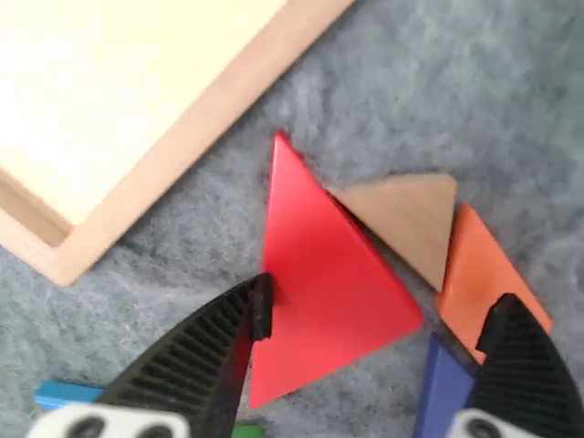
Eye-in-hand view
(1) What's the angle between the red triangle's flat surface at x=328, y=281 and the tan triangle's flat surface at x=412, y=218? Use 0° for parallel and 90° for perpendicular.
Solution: 3 deg
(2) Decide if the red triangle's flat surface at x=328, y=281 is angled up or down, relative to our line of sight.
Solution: down
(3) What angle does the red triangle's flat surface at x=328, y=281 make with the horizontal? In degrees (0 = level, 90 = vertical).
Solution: 8 deg
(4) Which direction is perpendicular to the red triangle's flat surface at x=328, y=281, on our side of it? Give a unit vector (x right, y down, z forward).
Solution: (-0.12, 0.35, -0.93)
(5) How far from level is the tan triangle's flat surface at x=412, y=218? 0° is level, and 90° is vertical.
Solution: 5 deg
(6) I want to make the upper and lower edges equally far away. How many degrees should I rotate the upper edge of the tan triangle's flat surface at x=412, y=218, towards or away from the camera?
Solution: turn it 23 deg away from the camera
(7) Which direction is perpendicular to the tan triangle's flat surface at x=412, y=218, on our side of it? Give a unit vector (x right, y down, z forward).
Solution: (-0.09, 0.38, -0.92)
